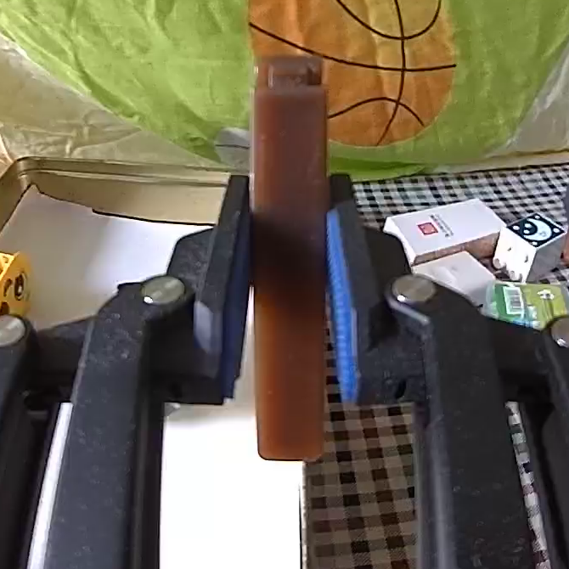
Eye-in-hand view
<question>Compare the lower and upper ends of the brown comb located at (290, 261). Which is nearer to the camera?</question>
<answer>Upper.</answer>
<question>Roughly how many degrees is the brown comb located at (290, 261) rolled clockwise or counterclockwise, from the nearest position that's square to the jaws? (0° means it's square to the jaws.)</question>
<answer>Counterclockwise by 2°.</answer>
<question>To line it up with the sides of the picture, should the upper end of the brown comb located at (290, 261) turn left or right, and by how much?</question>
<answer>Turn it right by 1°.</answer>
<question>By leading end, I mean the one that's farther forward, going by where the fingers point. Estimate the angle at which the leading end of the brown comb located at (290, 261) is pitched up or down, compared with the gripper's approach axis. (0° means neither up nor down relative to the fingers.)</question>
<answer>Up by 72°.</answer>
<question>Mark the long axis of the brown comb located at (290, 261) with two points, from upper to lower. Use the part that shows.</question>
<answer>(285, 56) and (294, 462)</answer>
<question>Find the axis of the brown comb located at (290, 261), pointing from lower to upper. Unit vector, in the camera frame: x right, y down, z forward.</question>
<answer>[-0.02, -0.93, -0.37]</answer>
